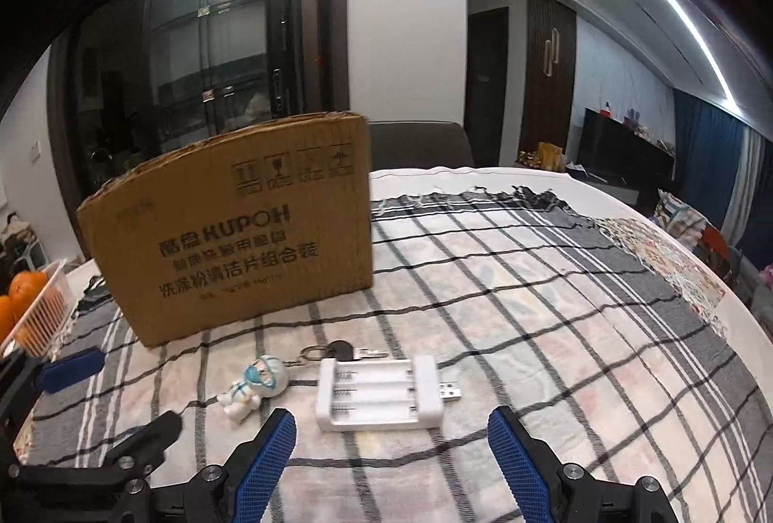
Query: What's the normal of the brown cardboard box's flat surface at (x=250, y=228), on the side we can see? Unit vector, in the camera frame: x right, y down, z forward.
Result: (0.35, 0.50, -0.79)
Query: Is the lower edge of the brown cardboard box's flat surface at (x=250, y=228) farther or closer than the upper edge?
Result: Farther
